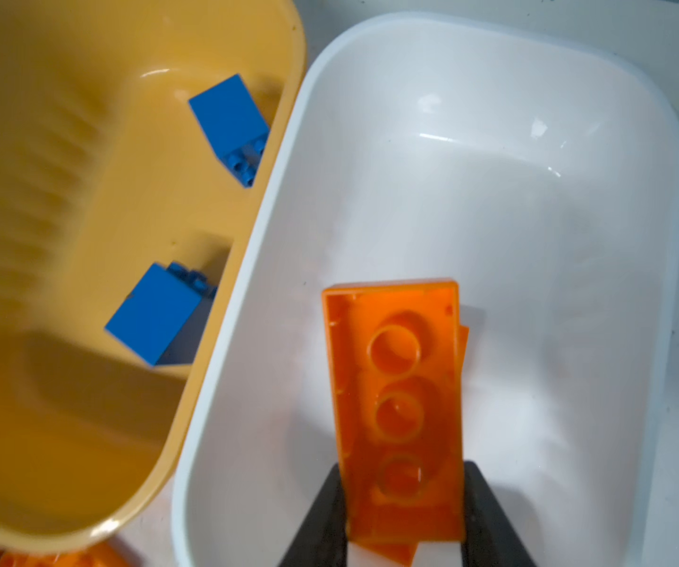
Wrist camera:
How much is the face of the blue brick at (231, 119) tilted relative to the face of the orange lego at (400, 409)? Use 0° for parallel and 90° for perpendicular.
13°
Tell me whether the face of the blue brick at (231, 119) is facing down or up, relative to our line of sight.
up
